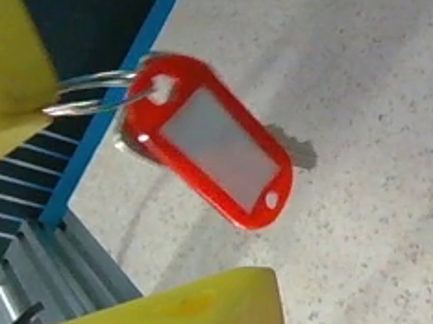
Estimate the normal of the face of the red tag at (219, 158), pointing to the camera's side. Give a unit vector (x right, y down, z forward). (0.34, 0.29, -0.89)
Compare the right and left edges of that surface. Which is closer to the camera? the left edge
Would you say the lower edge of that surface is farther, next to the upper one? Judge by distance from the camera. yes
